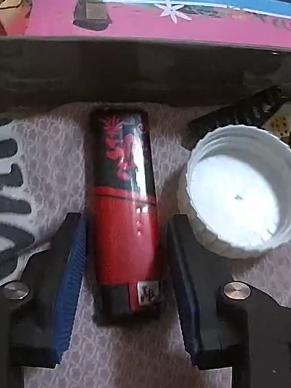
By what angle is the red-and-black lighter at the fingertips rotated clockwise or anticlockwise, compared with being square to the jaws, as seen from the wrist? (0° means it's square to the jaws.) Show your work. Ends: upper [117, 107]; lower [132, 322]
Axis, lower to upper (right, down, forward): x=-0.09, y=-0.96, z=0.28
Fingers: x=-0.05, y=-0.43, z=0.90
Result: 5° anticlockwise
